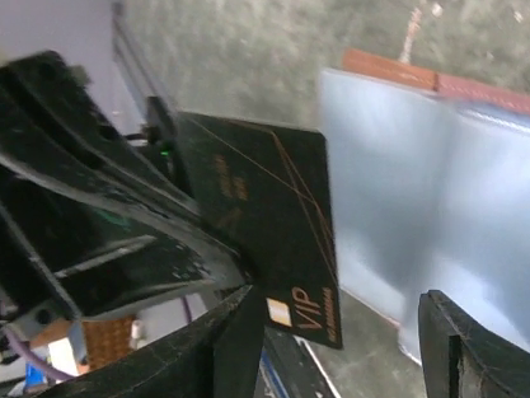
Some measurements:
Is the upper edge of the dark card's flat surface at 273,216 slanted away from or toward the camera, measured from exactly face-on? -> Toward the camera
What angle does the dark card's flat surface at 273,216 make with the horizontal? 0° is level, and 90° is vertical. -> 34°
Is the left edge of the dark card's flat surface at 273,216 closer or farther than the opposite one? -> Farther
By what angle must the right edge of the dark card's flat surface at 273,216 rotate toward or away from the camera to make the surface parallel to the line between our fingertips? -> Turn it away from the camera by 25°
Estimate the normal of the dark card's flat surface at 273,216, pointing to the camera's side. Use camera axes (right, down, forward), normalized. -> (-0.56, 0.48, -0.68)
